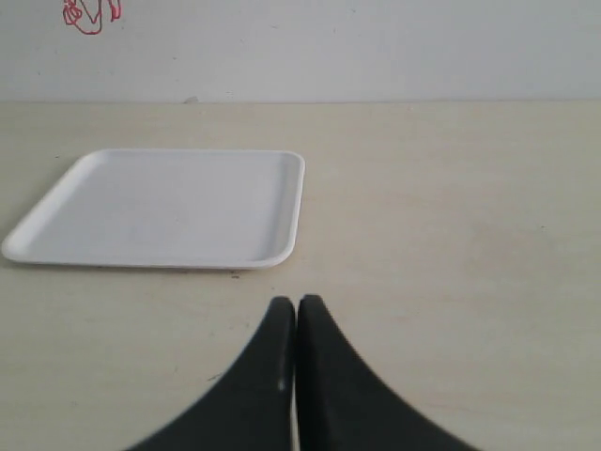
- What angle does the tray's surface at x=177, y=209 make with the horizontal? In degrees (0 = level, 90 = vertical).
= 0°.
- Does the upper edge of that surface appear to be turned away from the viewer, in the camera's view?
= Yes.
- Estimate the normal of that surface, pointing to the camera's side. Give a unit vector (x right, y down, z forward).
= x=-0.04, y=-0.78, z=-0.63
